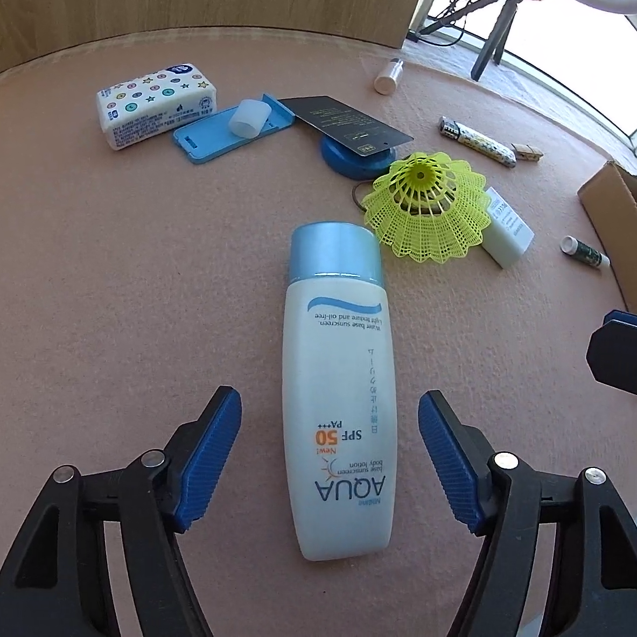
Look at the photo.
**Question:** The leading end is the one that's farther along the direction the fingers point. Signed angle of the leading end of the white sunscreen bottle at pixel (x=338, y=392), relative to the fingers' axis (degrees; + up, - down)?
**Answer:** 55

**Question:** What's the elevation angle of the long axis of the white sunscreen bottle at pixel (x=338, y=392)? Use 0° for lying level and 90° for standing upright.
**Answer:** 2°.

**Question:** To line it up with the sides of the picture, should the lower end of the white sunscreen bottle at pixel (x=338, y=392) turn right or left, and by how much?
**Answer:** Turn it 4° left.

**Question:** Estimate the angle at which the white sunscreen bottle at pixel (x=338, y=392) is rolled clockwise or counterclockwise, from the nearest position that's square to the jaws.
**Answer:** 4° counterclockwise.

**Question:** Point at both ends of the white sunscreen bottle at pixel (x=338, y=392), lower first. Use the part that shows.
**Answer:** (x=348, y=560) and (x=327, y=221)

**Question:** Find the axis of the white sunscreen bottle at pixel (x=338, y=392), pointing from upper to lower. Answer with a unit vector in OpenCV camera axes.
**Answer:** x=0.05, y=0.96, z=-0.29

